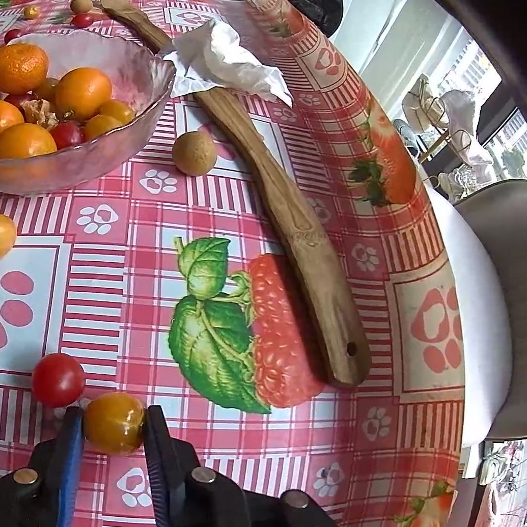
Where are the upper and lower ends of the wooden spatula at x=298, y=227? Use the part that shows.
x=206, y=86 and x=354, y=386
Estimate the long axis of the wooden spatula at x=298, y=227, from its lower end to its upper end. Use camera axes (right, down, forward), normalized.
(-0.36, -0.89, 0.27)
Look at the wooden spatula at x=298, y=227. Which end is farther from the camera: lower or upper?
Upper
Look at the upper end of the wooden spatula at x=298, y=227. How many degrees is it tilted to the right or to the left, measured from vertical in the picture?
26 degrees left
